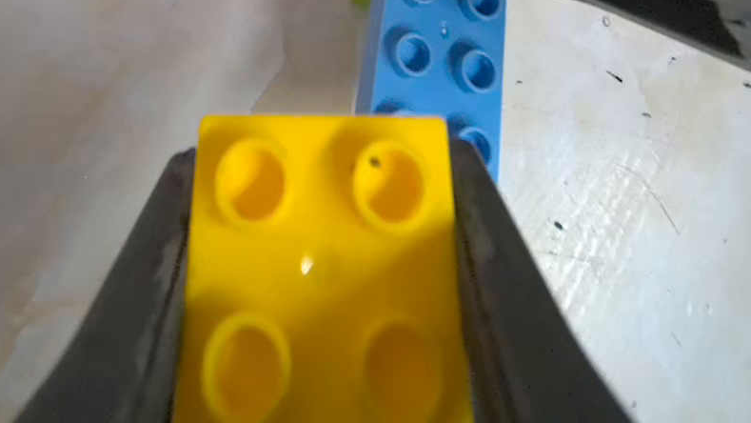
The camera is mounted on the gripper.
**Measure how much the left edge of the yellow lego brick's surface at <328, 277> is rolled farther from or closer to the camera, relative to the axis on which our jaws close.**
closer to the camera by 3 deg

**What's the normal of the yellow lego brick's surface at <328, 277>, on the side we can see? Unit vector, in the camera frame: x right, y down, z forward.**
[0.13, -0.02, -0.99]

